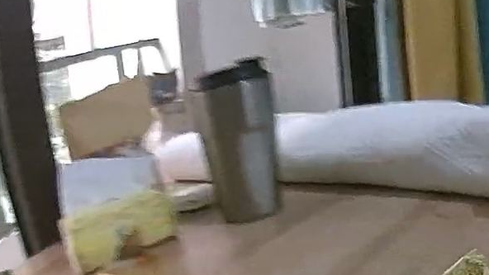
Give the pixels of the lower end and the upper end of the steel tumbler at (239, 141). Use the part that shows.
(249, 222) and (232, 59)

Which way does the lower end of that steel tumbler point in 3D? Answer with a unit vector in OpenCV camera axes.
(0.12, 0.98, 0.17)

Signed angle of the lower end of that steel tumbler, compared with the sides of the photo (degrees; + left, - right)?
-6

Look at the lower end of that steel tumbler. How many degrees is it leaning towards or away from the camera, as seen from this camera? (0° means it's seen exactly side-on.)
Away from the camera by 10 deg.

